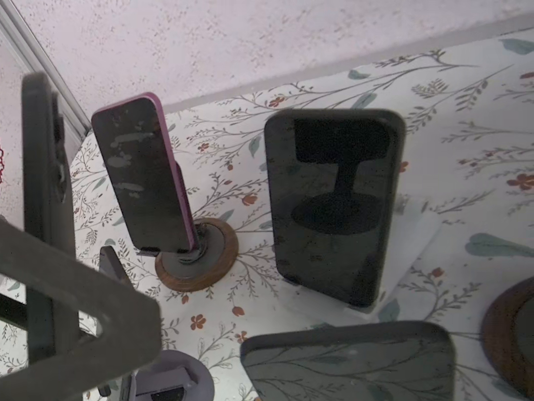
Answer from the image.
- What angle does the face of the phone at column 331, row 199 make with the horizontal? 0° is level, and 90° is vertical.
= 78°.
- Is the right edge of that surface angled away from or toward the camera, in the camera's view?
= Toward the camera.
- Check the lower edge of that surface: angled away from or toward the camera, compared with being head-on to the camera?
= Away from the camera.
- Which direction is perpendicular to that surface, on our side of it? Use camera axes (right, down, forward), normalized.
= (-0.51, 0.58, -0.63)
